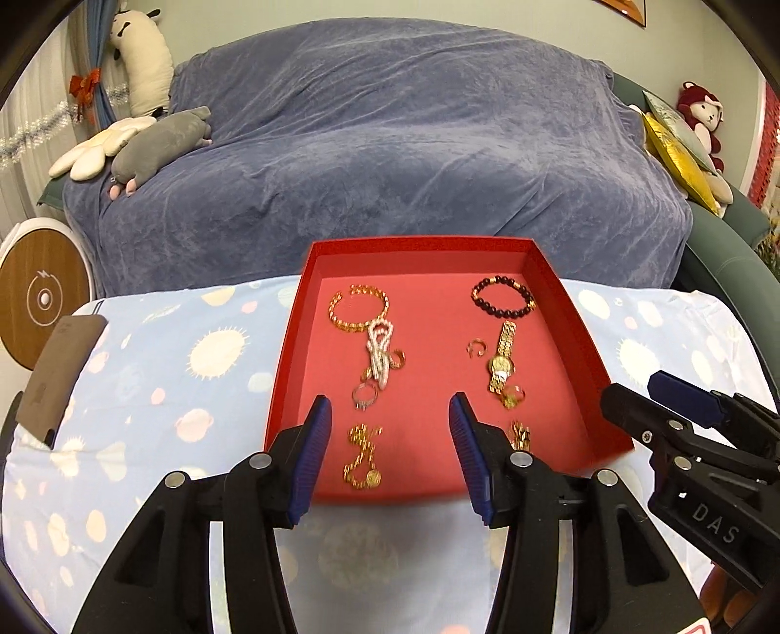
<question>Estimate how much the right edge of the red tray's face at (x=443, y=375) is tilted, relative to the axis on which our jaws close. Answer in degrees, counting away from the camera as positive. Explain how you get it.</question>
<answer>Normal (right, down, forward): [-0.02, -0.67, -0.74]
Line between the fingertips: [1.00, 0.01, 0.01]
Result: -2</answer>
